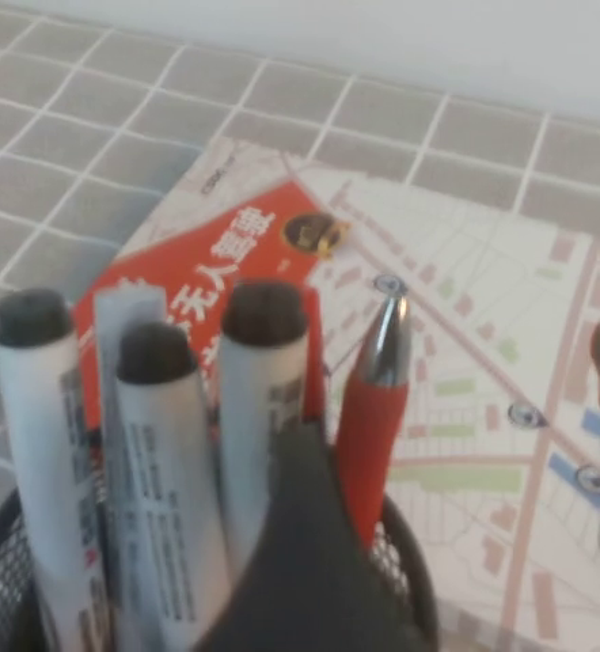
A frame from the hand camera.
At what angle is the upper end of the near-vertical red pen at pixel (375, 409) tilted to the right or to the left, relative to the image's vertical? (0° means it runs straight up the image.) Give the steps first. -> Ends: upper (399, 277); lower (350, 543)
Result: 10 deg right.
